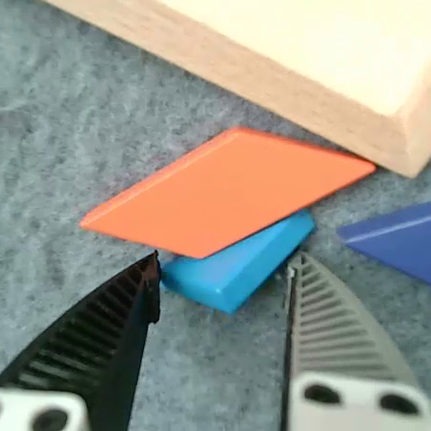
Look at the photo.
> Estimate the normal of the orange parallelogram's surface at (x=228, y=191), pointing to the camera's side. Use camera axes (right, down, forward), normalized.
[-0.04, 0.37, -0.93]
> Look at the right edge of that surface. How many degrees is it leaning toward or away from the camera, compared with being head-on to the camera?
1° toward.
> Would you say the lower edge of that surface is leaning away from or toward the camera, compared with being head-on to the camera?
Away.
